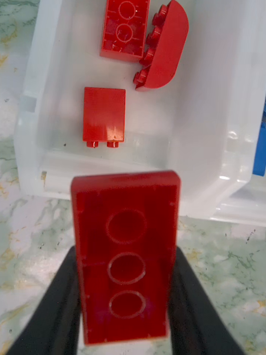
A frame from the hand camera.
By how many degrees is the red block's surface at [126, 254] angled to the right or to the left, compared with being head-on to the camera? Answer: 6 degrees right
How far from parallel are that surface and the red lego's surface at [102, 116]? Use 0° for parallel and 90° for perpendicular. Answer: 17 degrees
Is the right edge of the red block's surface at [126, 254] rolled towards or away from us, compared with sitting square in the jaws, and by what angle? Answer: 3 degrees away
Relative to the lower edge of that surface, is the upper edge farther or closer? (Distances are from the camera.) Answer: Closer
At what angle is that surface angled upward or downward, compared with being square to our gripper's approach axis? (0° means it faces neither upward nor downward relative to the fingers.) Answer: 10 degrees up
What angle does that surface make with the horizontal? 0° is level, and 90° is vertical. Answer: 17 degrees
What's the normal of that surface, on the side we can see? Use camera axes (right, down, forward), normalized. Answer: (0.11, 0.49, -0.87)
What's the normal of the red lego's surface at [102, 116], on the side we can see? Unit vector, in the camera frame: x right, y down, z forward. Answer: (0.18, 0.22, -0.96)
